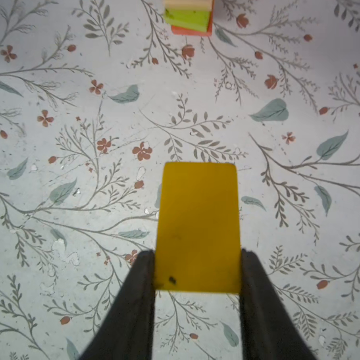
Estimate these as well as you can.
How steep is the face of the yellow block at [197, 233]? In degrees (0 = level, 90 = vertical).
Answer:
31 deg
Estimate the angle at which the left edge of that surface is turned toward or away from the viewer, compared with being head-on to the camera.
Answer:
away from the viewer by 1 deg
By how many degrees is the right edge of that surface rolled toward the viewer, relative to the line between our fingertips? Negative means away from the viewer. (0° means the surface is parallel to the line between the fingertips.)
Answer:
2
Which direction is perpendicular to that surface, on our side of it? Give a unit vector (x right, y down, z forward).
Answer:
x=-0.08, y=-0.24, z=-0.97
